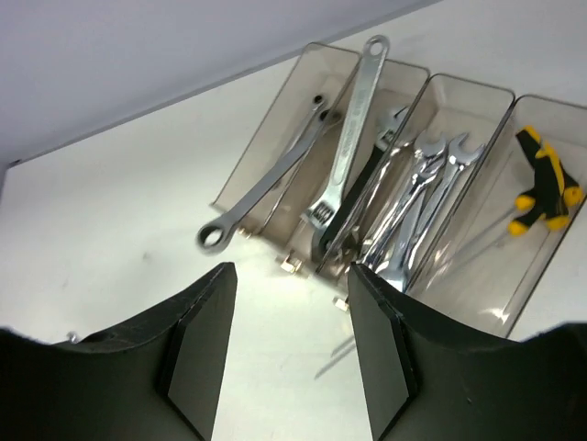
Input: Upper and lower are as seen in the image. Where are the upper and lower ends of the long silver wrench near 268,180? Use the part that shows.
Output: 335,110 and 202,250
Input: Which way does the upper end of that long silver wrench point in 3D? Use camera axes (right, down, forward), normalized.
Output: [0.63, -0.72, 0.31]
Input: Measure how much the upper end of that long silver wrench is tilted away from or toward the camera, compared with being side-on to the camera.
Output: Away by 21°.
